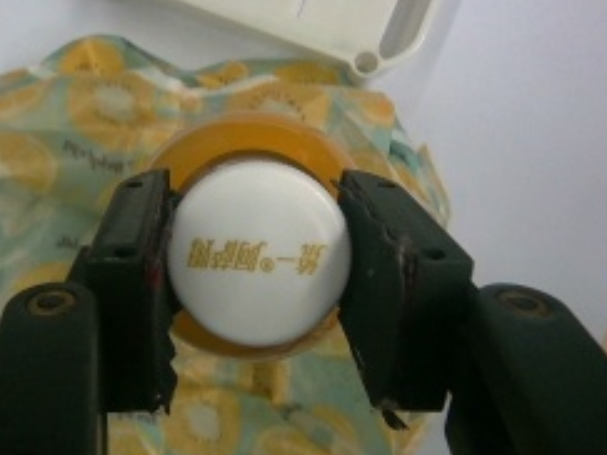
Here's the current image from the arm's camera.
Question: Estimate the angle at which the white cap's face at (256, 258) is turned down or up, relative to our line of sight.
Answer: Down by 10 degrees

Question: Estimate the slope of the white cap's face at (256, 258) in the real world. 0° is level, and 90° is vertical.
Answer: 7 degrees

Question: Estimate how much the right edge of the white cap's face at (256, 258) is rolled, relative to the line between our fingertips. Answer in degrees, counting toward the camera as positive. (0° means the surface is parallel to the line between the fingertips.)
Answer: 2

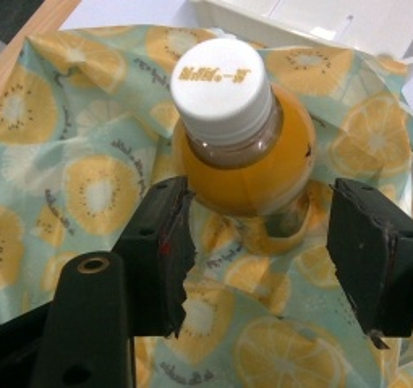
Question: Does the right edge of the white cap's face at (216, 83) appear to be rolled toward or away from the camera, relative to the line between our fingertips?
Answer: Toward

